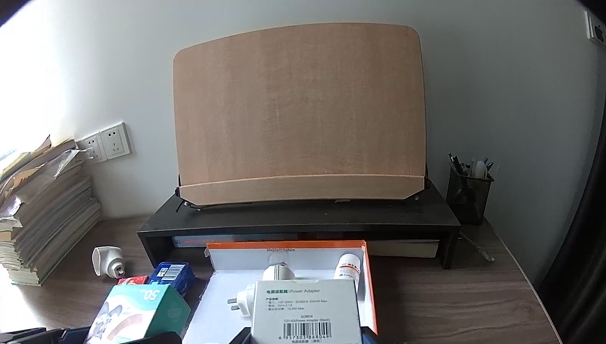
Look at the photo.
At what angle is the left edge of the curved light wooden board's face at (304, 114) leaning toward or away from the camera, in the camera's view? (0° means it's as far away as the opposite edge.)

Away by 8 deg.

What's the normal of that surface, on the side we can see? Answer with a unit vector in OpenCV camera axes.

(-0.14, 0.09, -0.99)

